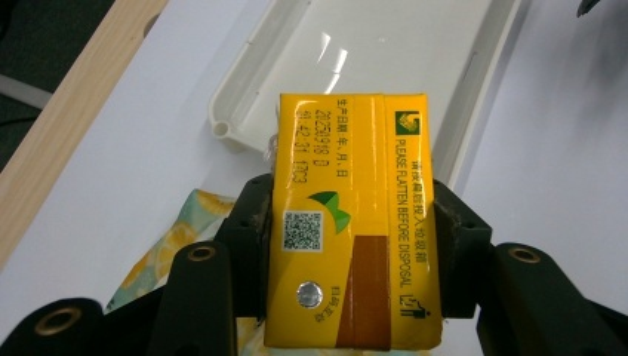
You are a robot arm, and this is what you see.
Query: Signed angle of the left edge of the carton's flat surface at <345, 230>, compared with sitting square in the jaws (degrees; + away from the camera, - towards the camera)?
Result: 2
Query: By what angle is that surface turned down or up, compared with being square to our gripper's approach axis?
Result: Up by 34°.
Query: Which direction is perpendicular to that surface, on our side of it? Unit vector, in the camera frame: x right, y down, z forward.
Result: x=-0.03, y=-0.28, z=-0.96
